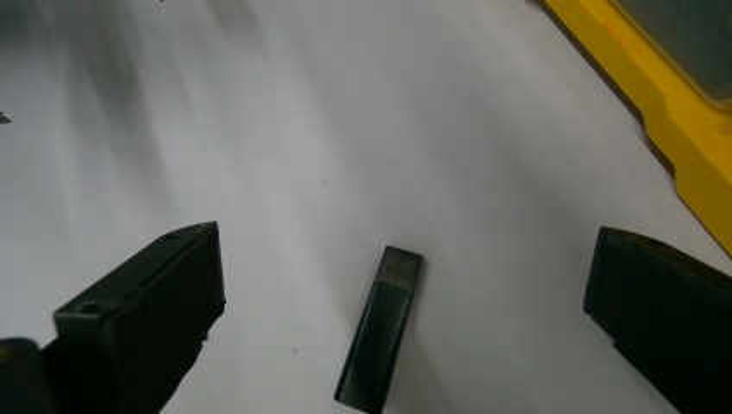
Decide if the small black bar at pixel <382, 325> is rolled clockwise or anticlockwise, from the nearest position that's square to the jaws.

clockwise

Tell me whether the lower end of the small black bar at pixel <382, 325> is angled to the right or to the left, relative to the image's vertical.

left

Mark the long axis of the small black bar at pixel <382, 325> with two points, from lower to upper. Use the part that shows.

<354, 407> and <407, 250>

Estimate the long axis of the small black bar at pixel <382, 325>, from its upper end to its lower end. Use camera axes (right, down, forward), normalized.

(-0.34, 0.89, -0.30)

